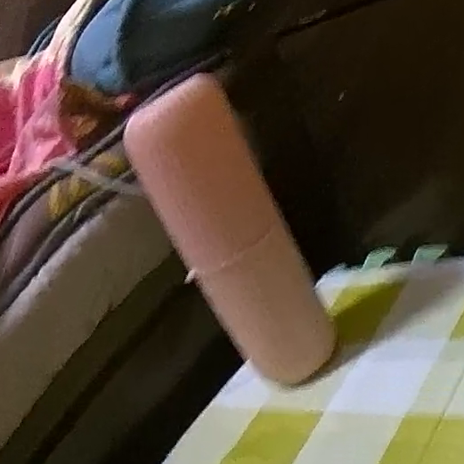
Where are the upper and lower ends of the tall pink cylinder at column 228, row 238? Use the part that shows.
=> column 165, row 92 and column 303, row 381
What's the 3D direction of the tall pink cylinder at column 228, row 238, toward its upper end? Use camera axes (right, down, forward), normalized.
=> x=-0.46, y=-0.85, z=-0.27
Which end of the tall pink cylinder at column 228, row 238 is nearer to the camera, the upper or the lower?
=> The upper end
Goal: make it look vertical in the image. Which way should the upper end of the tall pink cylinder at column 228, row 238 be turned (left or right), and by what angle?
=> Turn it 26 degrees right
